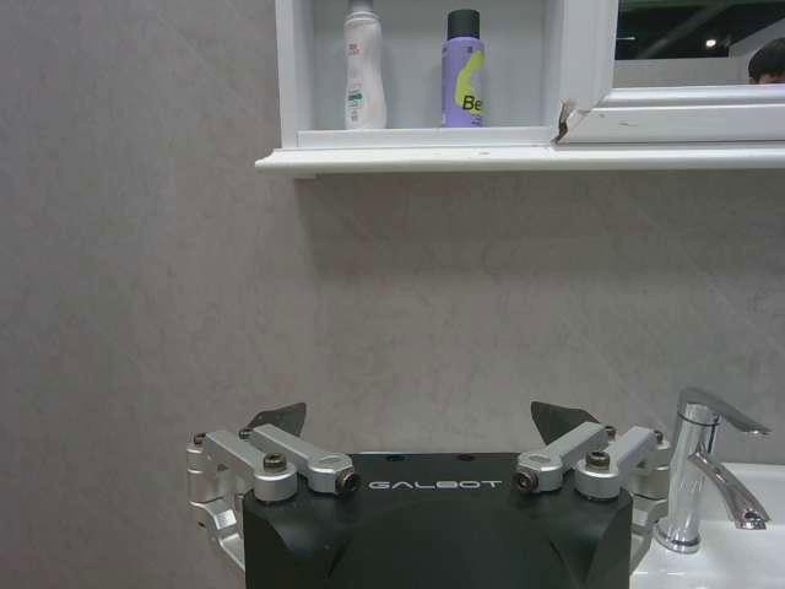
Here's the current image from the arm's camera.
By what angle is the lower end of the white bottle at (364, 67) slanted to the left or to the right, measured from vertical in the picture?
0°
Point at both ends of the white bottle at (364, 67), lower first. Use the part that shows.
(364, 128) and (364, 0)
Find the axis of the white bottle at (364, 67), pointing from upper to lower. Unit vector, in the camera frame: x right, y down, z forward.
(-0.01, 0.99, 0.15)
